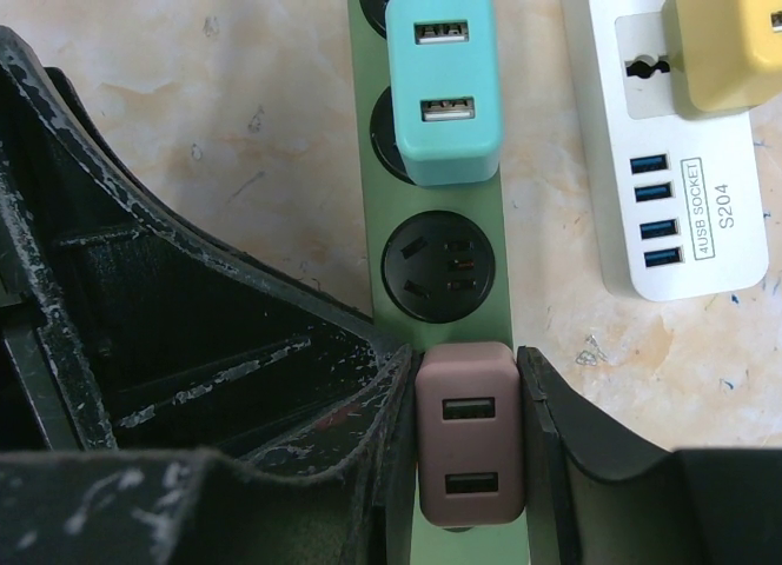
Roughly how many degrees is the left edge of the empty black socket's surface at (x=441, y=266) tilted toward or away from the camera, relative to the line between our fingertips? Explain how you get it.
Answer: Normal (right, down, forward): (-0.16, 0.01, -0.99)
Line between the fingertips: (0.98, 0.01, -0.18)
Result: Toward the camera by 1 degree
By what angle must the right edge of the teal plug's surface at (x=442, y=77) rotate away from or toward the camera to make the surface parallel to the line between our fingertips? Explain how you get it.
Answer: Normal (right, down, forward): (-0.14, 0.03, -0.99)
Line between the fingertips: (0.98, 0.01, -0.18)
Result: Turn it toward the camera by 2 degrees
